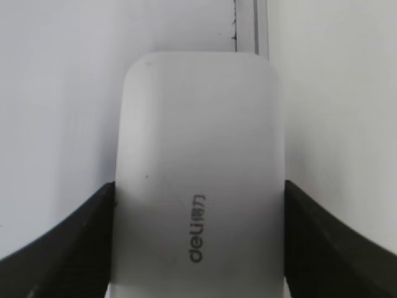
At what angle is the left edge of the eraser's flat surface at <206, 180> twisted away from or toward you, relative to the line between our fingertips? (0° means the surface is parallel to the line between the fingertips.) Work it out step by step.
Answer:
Normal (right, down, forward): [0.01, -0.10, -0.99]
Line between the fingertips: [1.00, -0.01, 0.02]
Result: away by 1 degree
